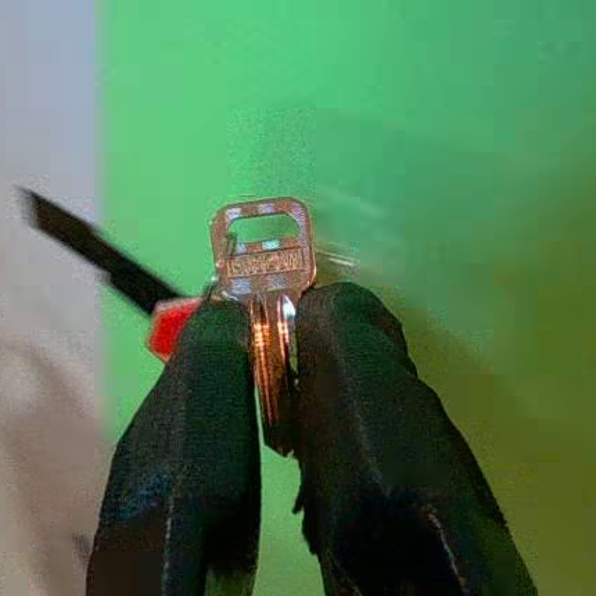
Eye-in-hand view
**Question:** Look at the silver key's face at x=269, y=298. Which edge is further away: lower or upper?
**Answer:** Upper.

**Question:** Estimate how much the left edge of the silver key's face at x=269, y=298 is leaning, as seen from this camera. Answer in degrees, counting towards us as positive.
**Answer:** 4

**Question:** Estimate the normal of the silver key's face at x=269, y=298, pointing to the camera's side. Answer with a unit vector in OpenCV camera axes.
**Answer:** [0.11, -0.21, -0.97]

